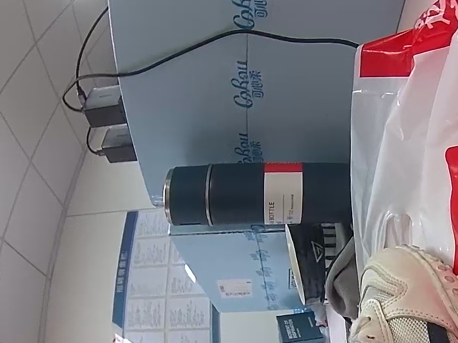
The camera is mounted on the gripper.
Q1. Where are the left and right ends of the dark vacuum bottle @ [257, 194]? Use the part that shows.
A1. [164, 199] and [351, 193]

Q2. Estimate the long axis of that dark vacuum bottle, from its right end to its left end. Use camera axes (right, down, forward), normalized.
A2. x=-0.99, y=0.02, z=0.13

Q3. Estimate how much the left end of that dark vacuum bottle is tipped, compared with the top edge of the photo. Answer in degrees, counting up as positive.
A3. -2

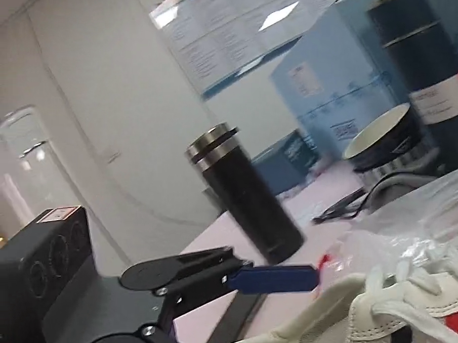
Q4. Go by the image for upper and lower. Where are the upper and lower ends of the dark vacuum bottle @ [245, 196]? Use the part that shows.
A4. [202, 135] and [291, 256]

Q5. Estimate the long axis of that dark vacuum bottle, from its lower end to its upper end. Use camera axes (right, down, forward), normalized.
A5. x=-0.60, y=-0.80, z=-0.01

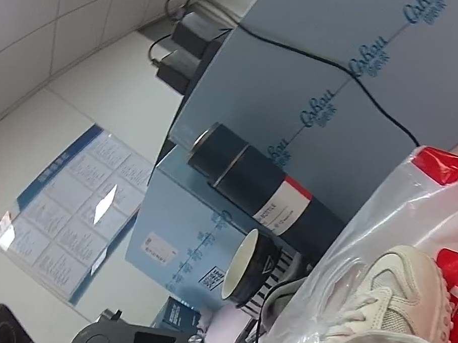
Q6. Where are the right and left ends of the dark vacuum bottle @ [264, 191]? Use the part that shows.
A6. [330, 246] and [197, 139]

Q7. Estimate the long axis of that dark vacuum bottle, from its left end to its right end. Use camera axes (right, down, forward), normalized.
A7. x=0.78, y=0.62, z=0.00

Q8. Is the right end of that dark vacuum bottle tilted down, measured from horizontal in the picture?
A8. yes

